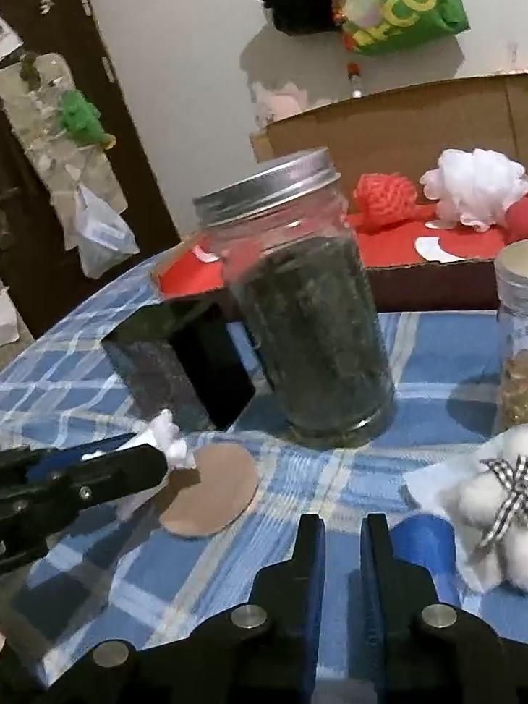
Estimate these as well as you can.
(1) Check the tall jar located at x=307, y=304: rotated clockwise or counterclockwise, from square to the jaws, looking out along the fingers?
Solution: Counterclockwise
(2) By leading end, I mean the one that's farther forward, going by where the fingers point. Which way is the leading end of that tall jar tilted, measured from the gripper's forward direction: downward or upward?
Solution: Downward
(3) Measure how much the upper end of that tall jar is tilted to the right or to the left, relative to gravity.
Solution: 1° to the right
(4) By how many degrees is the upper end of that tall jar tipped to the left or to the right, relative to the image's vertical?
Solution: 18° to the left
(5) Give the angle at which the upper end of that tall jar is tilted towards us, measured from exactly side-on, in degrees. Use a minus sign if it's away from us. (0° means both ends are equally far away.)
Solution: 27
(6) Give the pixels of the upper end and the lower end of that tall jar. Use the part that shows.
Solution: x=260, y=164 and x=354, y=446
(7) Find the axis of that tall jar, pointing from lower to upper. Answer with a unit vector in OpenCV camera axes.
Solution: (-0.34, -0.81, -0.47)
